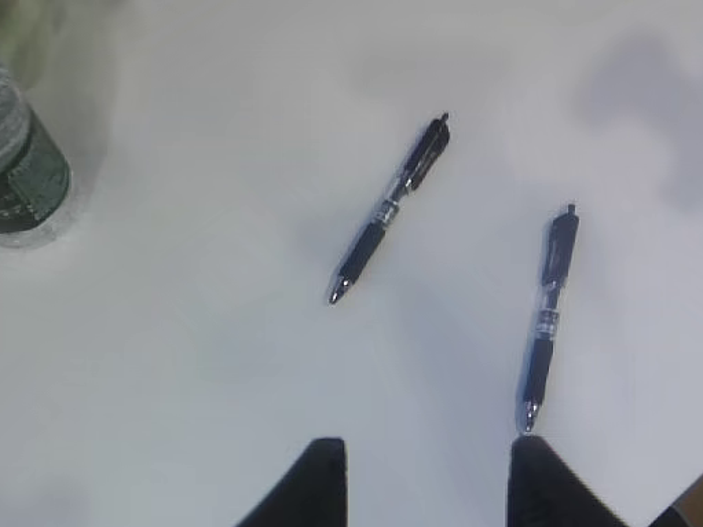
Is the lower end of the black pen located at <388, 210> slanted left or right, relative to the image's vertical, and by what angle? 33° left
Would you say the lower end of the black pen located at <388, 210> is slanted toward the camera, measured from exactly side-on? Yes
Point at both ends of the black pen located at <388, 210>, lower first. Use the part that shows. <329, 302> and <449, 114>
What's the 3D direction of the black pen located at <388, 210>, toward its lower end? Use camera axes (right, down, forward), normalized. (-0.51, 0.79, -0.33)
